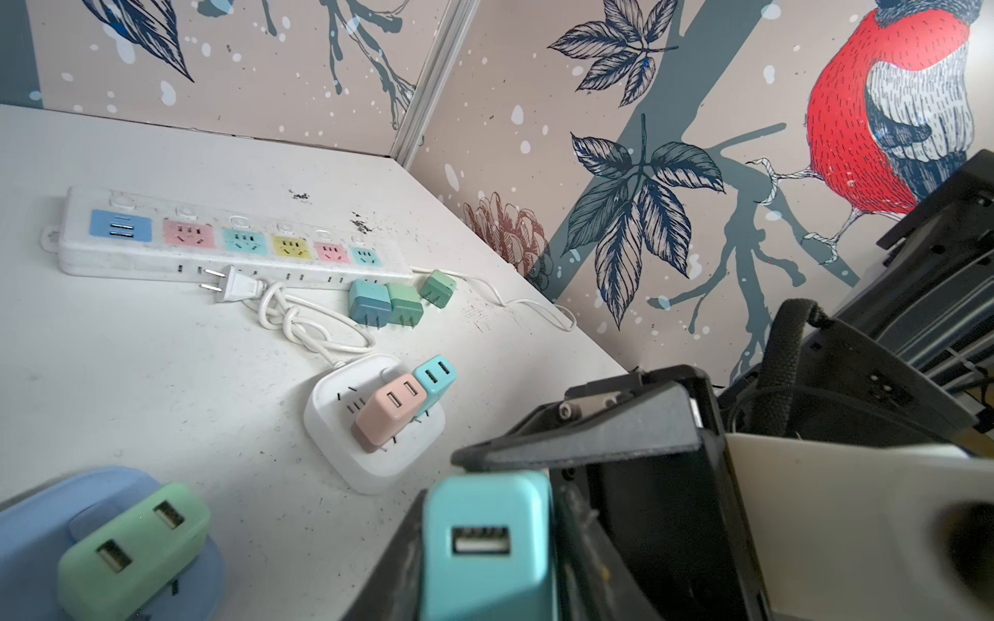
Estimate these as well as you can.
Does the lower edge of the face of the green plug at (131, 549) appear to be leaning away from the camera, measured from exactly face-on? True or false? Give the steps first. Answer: Normal (right, down, forward): (0.57, -0.66, -0.48)
Result: false
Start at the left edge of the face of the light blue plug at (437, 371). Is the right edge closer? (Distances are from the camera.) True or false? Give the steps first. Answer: Normal (right, down, forward): (0.59, -0.65, -0.47)
Result: false
